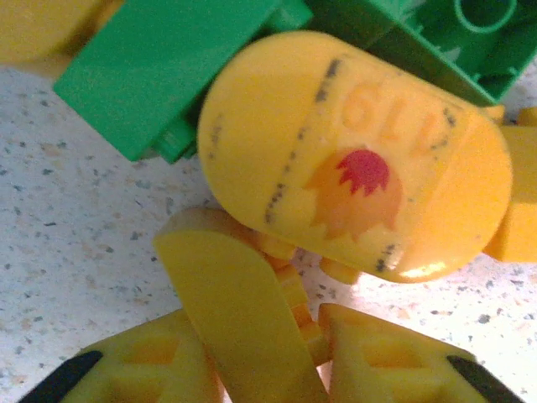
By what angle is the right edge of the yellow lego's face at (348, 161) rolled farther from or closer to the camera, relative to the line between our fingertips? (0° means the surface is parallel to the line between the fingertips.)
3 degrees farther
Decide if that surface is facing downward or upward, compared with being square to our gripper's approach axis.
Up
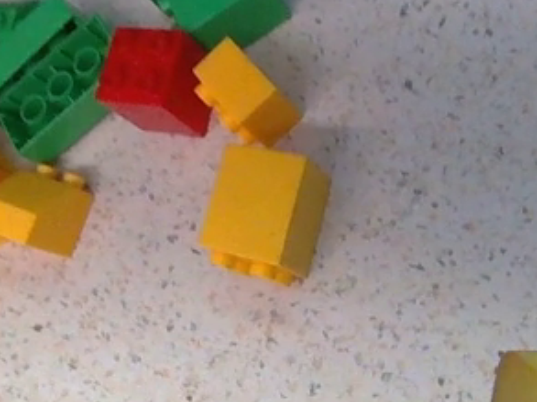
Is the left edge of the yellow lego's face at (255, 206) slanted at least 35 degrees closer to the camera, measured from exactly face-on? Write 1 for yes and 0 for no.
0
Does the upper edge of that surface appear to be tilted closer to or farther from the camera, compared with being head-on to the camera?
Farther
